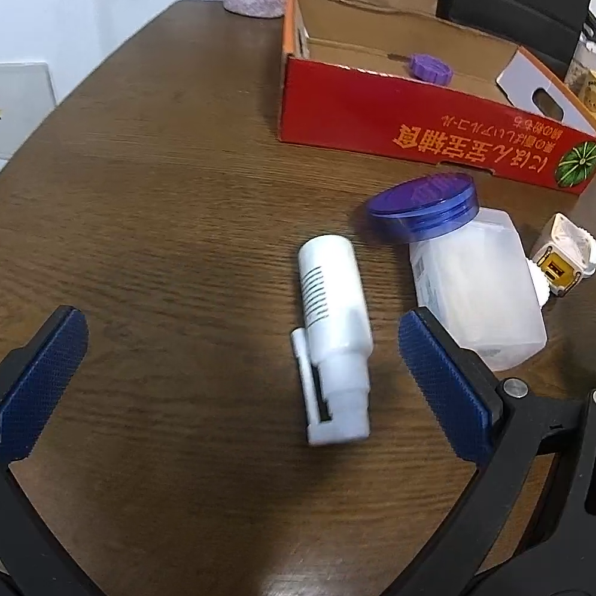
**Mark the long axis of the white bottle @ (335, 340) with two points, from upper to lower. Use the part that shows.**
(331, 234) and (333, 445)

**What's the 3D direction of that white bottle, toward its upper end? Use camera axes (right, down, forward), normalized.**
x=0.00, y=-0.94, z=0.34

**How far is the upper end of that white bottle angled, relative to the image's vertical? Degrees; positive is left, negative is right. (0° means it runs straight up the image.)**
1

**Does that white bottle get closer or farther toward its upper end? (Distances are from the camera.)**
Farther

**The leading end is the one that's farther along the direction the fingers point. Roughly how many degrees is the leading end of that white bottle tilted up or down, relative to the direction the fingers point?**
Up by 40°

